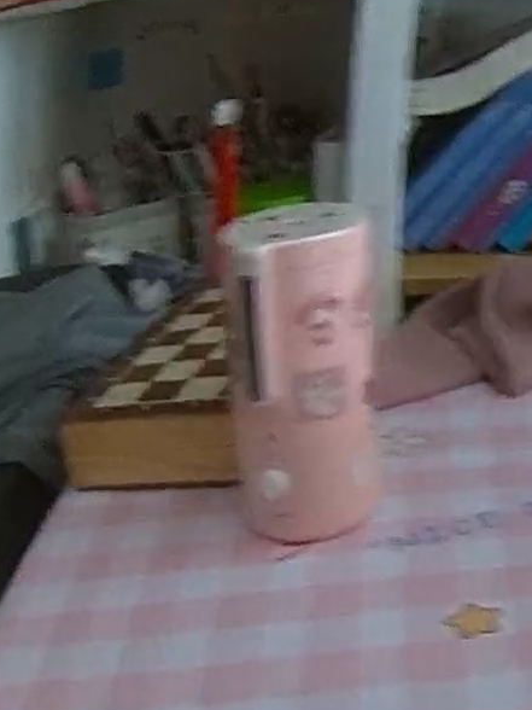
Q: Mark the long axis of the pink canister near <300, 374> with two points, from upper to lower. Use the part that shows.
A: <303, 204> and <312, 543>
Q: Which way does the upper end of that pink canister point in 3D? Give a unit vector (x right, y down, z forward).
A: (-0.07, -0.94, -0.34)
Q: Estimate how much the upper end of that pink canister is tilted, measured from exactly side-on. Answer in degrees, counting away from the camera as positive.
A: -22
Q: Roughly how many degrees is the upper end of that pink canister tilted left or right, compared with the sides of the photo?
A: 2 degrees left
